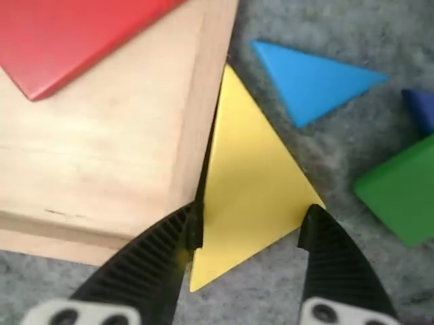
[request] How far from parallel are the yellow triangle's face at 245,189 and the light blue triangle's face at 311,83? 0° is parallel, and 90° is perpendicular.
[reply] 1 degree
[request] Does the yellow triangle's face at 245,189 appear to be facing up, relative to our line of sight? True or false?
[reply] false
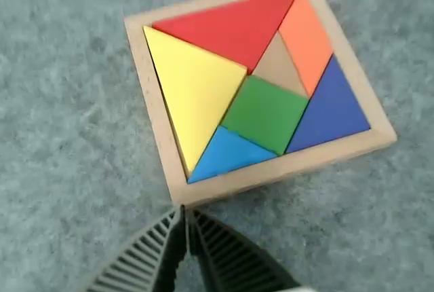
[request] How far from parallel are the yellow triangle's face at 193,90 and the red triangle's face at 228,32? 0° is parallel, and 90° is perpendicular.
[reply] 1 degree
